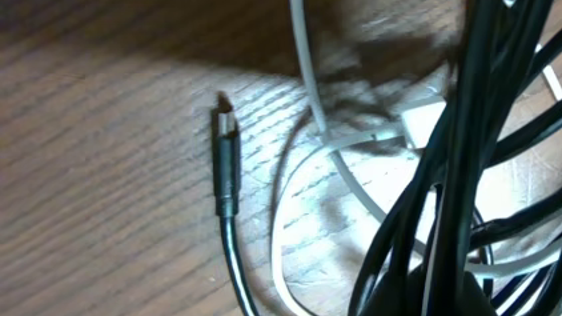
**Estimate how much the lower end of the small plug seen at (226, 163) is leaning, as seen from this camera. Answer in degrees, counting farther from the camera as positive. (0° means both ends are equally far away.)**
24

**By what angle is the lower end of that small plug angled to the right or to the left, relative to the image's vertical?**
0°.

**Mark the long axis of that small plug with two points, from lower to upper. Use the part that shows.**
(227, 217) and (226, 109)

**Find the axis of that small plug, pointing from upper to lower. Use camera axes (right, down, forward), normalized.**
[-0.03, 0.92, 0.40]

